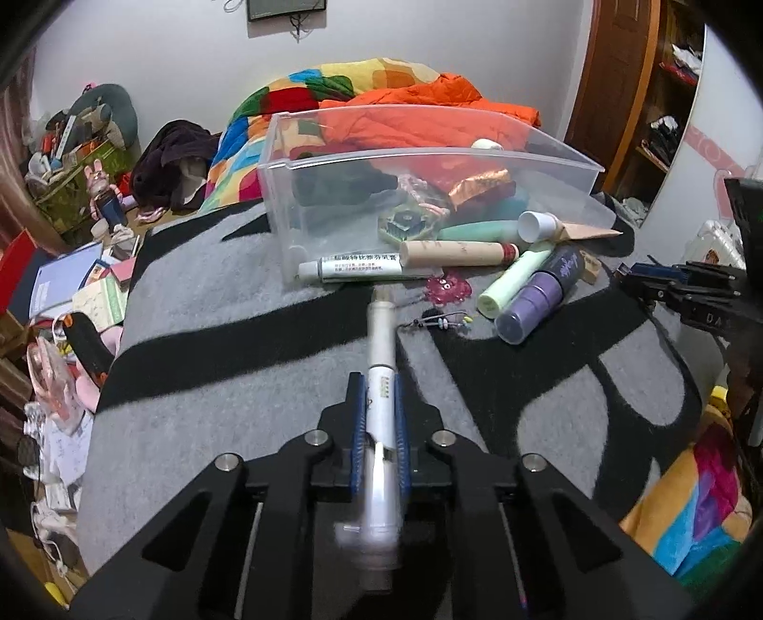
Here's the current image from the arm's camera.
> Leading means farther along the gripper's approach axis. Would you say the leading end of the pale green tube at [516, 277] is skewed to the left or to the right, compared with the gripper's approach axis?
Right
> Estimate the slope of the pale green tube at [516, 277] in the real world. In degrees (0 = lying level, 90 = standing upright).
2°
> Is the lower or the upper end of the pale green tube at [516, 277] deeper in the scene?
Upper
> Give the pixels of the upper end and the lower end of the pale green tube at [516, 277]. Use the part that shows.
[549, 239] and [481, 313]
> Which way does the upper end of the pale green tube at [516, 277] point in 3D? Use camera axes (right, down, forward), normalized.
(0.73, -0.53, 0.43)
